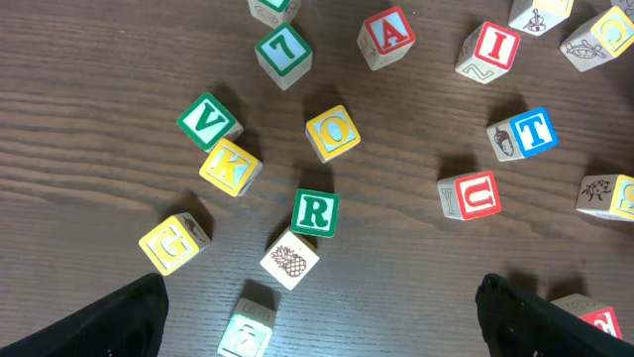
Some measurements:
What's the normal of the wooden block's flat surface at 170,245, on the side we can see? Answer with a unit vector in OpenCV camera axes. [0.06, -0.04, -1.00]
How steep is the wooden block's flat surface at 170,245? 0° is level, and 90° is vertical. 0°
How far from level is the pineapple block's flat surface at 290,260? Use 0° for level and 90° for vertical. 1°
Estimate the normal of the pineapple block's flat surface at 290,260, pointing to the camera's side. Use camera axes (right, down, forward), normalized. [0.05, -0.02, -1.00]
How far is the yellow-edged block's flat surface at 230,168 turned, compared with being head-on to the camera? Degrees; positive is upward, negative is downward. 3
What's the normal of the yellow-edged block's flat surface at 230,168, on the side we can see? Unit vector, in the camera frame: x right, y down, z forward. [0.06, -0.02, -1.00]
